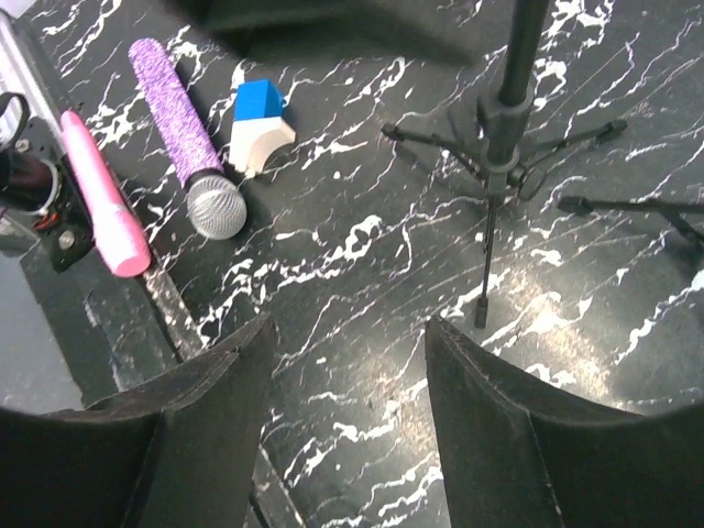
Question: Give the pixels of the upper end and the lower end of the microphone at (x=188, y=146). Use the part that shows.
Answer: (x=140, y=39) and (x=229, y=237)

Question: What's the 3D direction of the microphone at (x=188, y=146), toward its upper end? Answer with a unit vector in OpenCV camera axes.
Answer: (-0.46, -0.82, 0.35)

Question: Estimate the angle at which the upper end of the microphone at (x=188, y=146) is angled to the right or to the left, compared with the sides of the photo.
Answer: 24 degrees to the left

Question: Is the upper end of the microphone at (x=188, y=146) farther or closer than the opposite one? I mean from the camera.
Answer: farther

